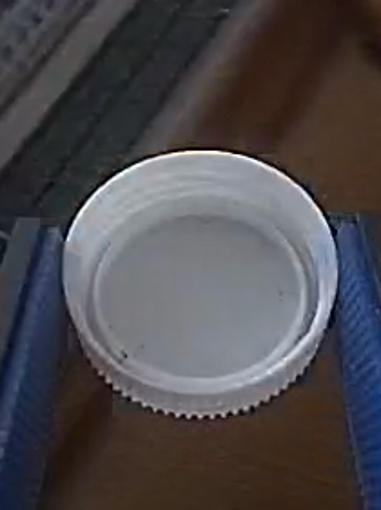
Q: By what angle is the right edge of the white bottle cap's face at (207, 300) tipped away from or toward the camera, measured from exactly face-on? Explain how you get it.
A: Normal (right, down, forward): (-0.10, -0.24, -0.97)
Result: toward the camera by 5 degrees
